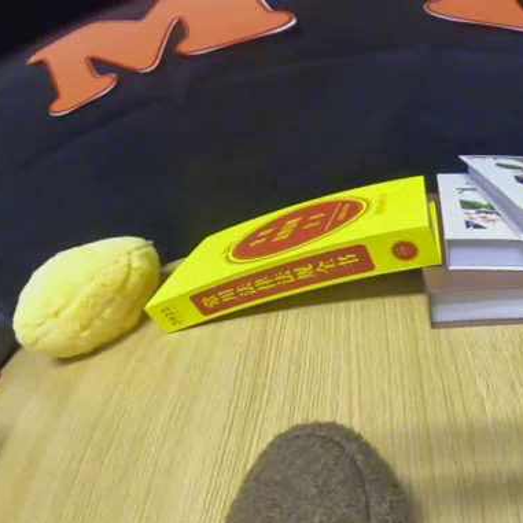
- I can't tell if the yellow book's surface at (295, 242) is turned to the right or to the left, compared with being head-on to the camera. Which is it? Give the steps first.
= Normal (right, down, forward): (-0.48, -0.81, -0.34)
Result: Left
